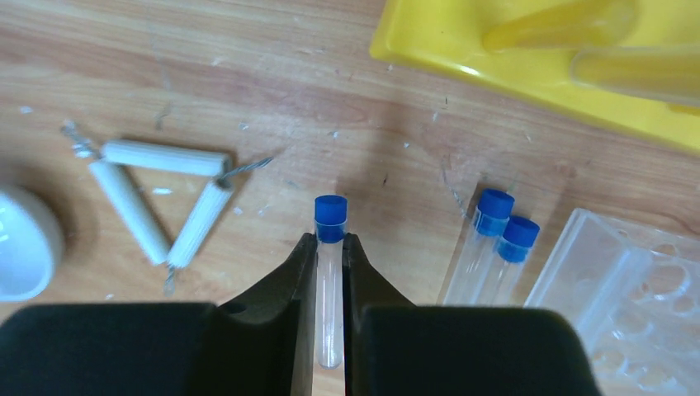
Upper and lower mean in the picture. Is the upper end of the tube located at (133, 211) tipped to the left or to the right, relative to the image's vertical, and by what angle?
33 deg left
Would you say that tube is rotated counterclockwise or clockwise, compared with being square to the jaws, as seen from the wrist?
CCW
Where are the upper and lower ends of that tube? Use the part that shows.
(99, 159) and (165, 260)
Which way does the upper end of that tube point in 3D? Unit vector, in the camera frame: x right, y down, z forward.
(-0.40, -0.87, -0.29)
